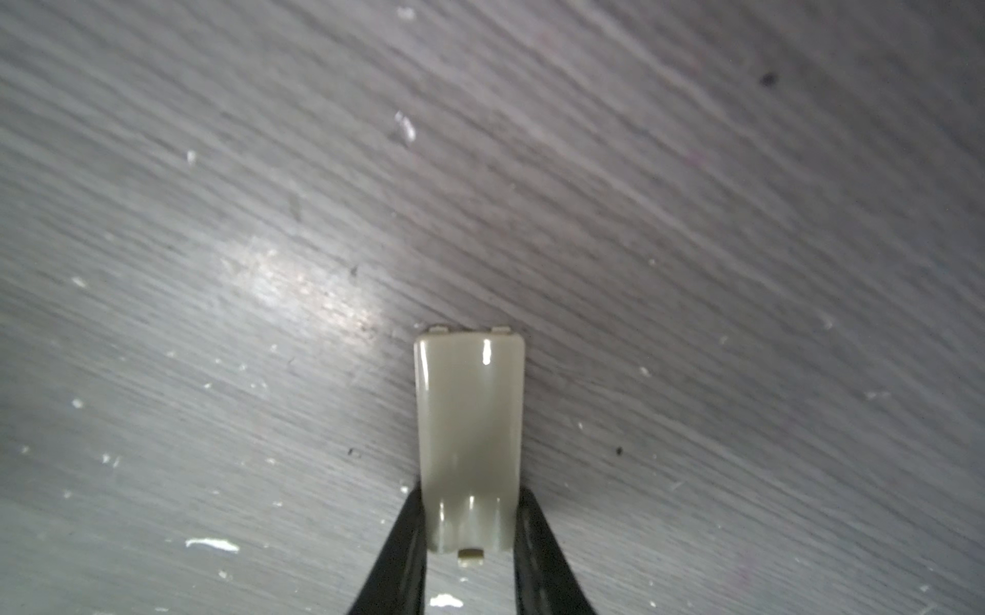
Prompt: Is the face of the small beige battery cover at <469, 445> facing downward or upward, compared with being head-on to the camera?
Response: Downward.

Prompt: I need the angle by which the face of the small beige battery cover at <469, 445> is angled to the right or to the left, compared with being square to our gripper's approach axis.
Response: 1 degree to the left.

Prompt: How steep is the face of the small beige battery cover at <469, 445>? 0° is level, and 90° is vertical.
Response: 8 degrees.

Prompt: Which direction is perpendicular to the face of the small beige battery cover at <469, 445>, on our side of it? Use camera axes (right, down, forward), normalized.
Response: x=0.05, y=0.27, z=-0.96

